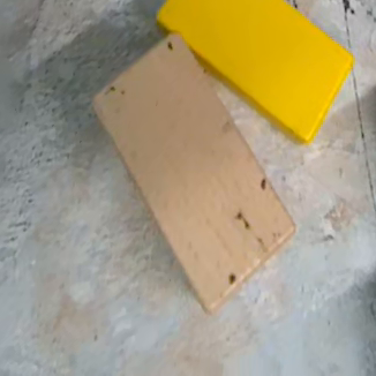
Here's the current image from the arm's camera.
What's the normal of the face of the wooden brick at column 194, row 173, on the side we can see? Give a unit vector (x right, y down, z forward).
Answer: [0.03, 0.01, -1.00]
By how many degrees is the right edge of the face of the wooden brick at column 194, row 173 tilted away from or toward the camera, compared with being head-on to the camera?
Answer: Away from the camera by 2 deg
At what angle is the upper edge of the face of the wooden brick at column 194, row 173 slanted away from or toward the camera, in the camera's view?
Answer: 0 deg
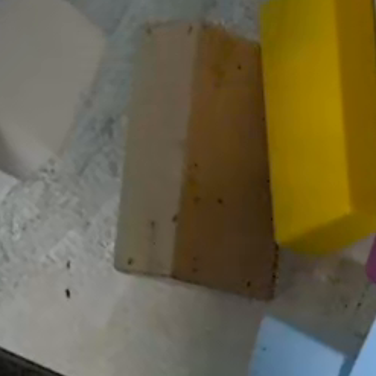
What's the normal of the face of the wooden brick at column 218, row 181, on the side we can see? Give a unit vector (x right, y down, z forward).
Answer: [0.52, 0.00, -0.85]
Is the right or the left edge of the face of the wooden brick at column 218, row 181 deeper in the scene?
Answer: The right edge
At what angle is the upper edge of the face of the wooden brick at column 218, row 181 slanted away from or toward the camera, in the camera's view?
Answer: 0 deg
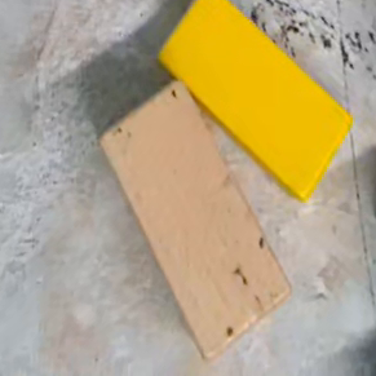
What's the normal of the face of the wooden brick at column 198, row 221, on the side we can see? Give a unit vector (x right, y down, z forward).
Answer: [0.08, 0.05, -1.00]
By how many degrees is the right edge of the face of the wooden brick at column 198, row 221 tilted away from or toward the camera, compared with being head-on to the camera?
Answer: Away from the camera by 5 deg
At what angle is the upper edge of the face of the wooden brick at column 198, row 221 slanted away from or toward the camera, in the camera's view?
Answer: Toward the camera by 4 deg
